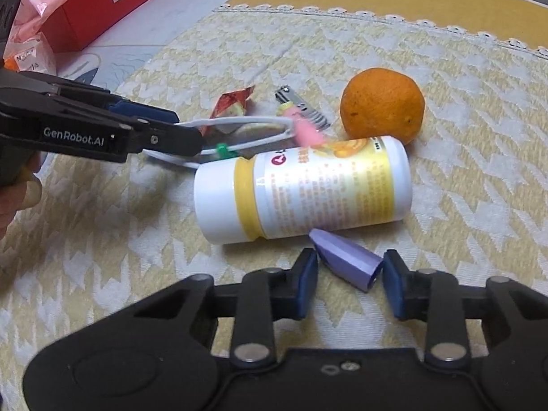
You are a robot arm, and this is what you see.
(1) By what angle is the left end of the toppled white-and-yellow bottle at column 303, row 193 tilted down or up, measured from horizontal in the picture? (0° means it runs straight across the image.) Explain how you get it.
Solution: Ends: left column 195, row 213; right column 410, row 173
Result: 10° down
